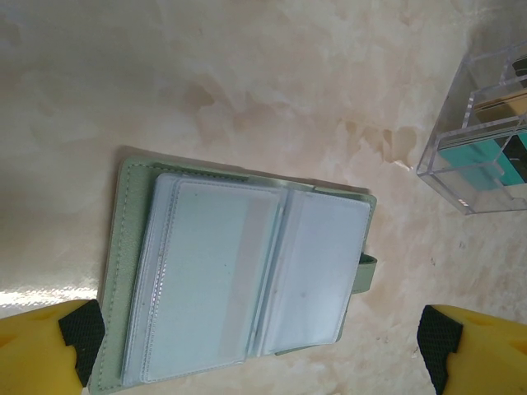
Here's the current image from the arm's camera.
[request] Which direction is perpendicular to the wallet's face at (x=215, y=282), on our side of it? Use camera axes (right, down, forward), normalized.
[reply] x=0.58, y=0.19, z=-0.79
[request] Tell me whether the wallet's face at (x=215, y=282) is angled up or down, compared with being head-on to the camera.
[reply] Down
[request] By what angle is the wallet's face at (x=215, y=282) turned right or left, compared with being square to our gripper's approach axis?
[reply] Right by 35 degrees
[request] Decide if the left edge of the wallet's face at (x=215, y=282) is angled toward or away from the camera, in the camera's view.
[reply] Toward
